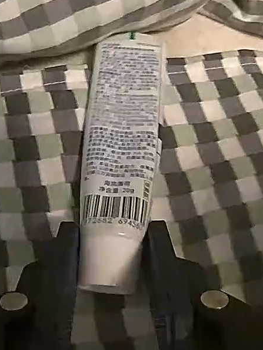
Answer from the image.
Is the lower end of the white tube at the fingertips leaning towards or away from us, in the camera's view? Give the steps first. Ends: lower (107, 293); upper (131, 33)
Axis, upper to lower (right, down, forward): x=-0.07, y=0.92, z=-0.39
Result: Towards us
